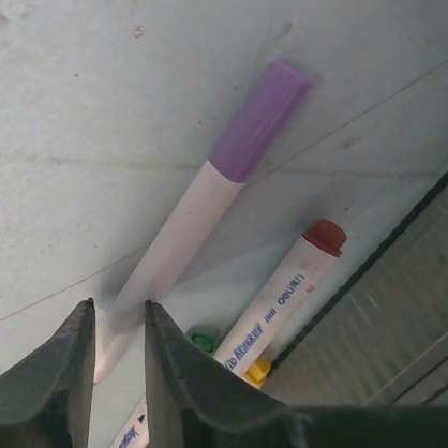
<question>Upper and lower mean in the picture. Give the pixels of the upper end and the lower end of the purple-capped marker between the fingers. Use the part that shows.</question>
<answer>(295, 70) and (84, 375)</answer>
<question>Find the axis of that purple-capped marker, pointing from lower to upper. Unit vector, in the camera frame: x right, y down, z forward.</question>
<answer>x=0.55, y=-0.77, z=-0.33</answer>
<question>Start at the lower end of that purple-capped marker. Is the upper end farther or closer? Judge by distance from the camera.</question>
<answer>Closer.</answer>
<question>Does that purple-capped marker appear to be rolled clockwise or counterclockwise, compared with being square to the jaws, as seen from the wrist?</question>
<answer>Clockwise.</answer>
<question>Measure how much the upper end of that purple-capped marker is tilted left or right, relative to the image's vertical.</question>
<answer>Right by 35 degrees.</answer>
